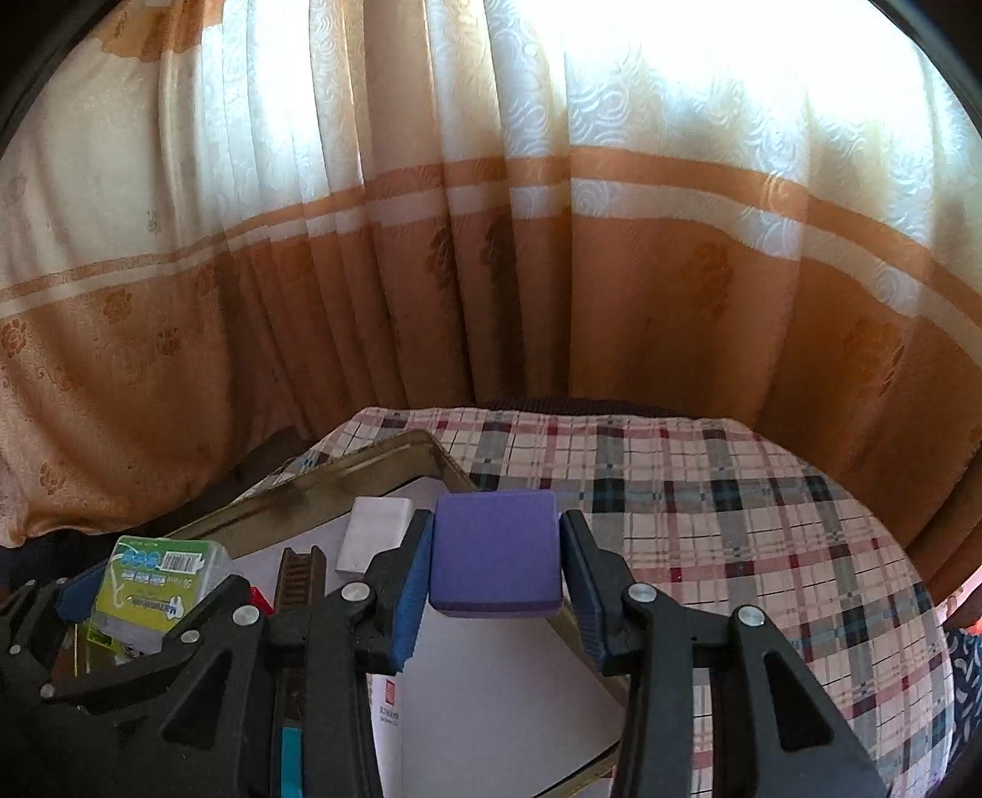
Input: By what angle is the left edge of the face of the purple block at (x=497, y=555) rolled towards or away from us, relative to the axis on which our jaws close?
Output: away from us by 6 degrees
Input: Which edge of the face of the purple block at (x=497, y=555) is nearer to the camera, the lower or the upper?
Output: the lower edge
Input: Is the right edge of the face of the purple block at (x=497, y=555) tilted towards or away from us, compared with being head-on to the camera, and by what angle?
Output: towards us by 6 degrees
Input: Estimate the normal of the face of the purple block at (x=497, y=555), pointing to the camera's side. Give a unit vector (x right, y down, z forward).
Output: (-0.11, -0.66, -0.74)
